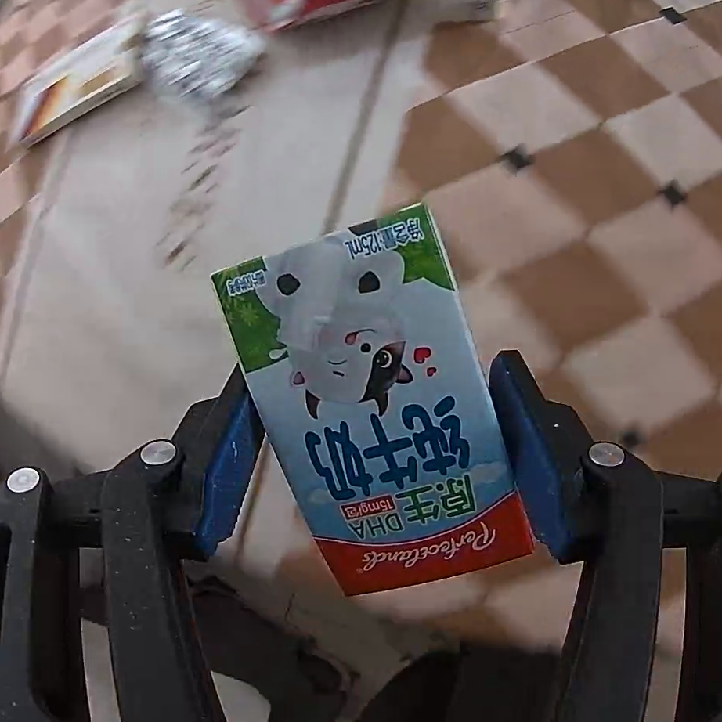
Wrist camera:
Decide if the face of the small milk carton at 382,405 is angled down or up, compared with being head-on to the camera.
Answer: Down.
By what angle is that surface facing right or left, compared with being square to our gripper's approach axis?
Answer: Left by 4 degrees.
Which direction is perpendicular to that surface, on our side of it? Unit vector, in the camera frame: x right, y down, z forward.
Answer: x=-0.10, y=0.11, z=-0.99
